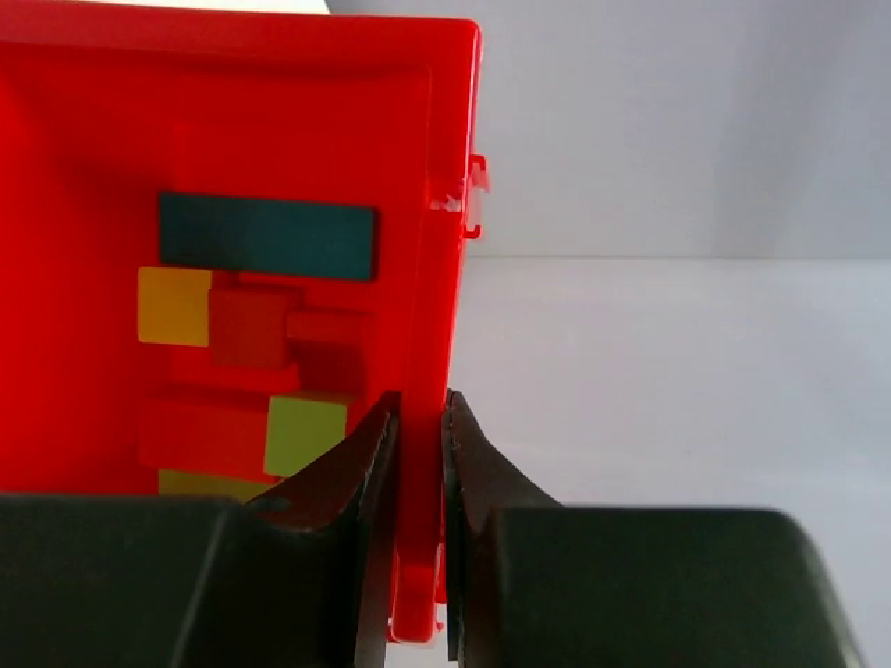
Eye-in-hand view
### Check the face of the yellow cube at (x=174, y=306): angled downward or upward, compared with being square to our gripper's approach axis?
Up

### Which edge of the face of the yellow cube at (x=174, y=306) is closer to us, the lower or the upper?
Upper

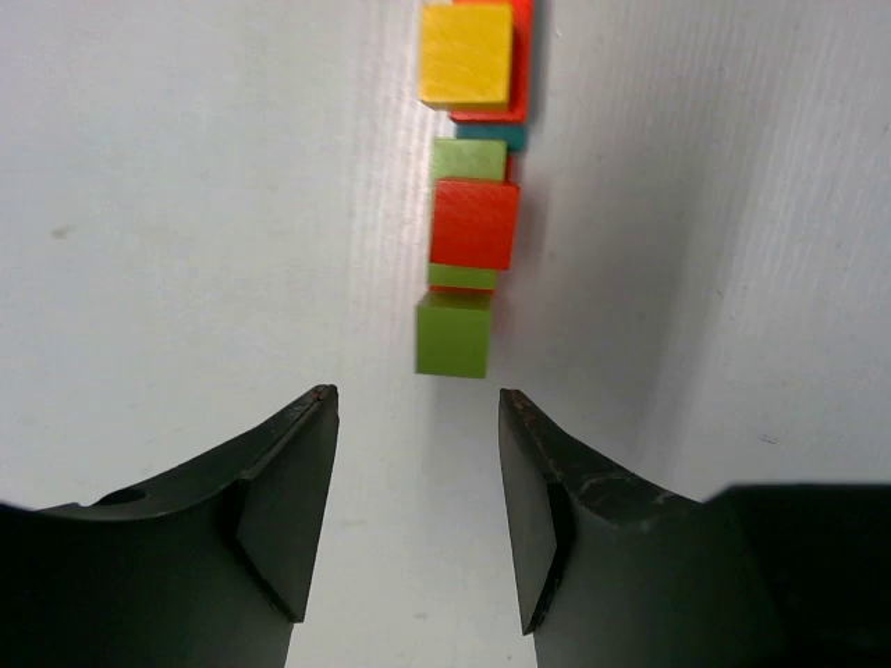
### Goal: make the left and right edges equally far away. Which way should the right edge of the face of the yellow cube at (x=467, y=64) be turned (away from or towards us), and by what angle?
Turn it away from us by 5 degrees

